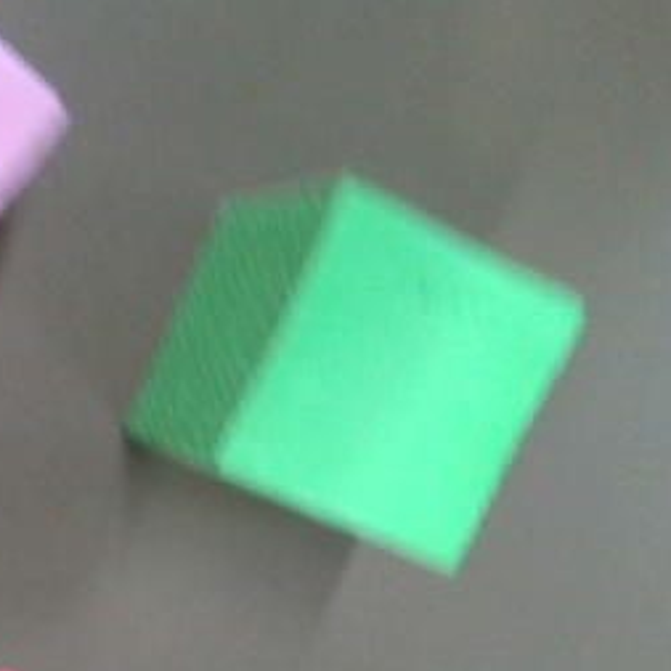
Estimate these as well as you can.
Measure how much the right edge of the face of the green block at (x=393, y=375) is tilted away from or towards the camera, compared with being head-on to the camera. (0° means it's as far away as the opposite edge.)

away by 31°

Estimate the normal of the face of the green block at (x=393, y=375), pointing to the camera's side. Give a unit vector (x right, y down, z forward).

(0.47, 0.05, -0.88)

